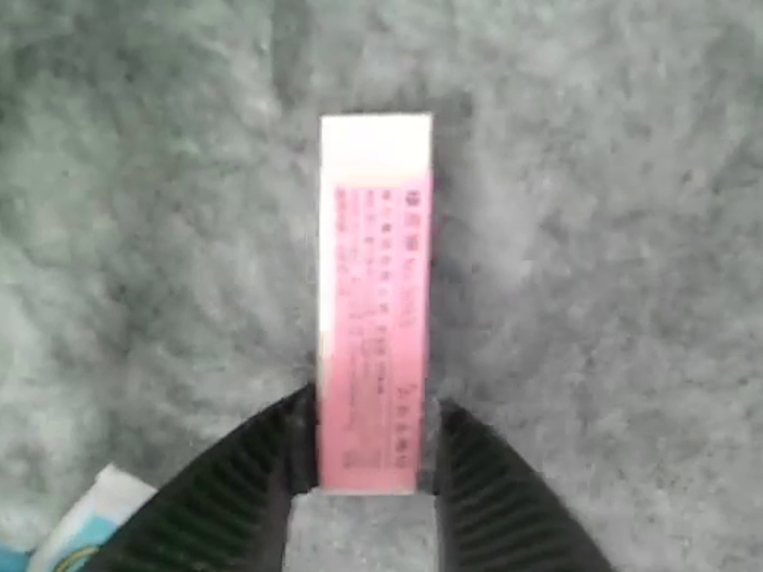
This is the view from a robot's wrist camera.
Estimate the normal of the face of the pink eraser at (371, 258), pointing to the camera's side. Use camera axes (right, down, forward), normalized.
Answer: (-0.06, 0.28, -0.96)
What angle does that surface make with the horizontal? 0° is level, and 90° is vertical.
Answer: 4°
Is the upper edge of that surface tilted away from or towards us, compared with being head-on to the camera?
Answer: towards
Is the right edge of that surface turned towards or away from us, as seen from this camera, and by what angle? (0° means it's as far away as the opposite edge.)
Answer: 5° towards
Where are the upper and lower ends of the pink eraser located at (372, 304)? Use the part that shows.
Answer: (373, 113) and (371, 493)
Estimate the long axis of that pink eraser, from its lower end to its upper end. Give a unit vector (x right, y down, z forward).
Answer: (0.01, -0.96, -0.27)
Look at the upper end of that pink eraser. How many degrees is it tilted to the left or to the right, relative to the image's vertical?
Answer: 0°
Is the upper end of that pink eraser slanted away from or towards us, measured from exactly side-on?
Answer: towards
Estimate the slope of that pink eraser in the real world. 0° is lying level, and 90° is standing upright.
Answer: 0°
